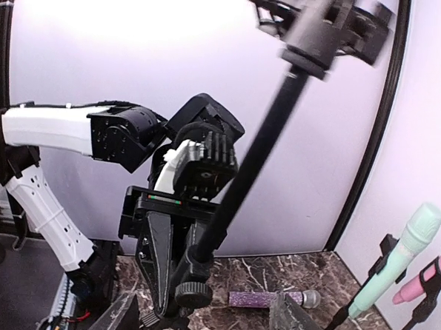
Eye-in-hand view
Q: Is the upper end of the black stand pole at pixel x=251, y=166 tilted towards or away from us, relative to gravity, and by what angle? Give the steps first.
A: Ends: upper x=301, y=69; lower x=198, y=261
Axis, lower to upper (right, down, forward): [0.37, -0.80, -0.48]
Up: [0.19, -0.91, -0.37]
Result: Towards us by 6°
